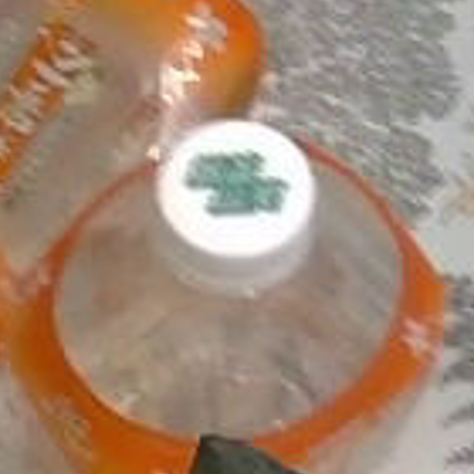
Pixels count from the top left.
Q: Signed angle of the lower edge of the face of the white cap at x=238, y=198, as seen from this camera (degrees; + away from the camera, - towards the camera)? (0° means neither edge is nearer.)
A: -25
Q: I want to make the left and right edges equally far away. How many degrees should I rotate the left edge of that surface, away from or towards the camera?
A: turn it away from the camera by 2 degrees
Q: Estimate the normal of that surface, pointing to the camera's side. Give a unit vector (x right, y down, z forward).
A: [0.03, -0.39, -0.92]
